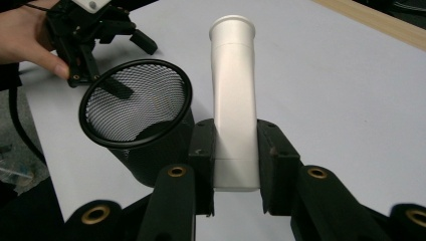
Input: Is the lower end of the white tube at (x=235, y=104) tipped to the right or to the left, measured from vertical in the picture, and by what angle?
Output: To the right by 1 deg
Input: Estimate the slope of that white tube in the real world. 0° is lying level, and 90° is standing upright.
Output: 13 deg
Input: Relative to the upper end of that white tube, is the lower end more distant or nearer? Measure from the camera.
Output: Nearer
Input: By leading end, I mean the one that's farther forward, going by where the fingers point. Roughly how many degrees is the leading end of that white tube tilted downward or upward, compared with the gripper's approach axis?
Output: Upward by 51 deg
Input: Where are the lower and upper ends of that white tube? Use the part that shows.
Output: (x=236, y=190) and (x=233, y=15)
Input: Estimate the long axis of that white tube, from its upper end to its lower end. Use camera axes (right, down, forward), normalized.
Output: x=-0.02, y=0.93, z=-0.36
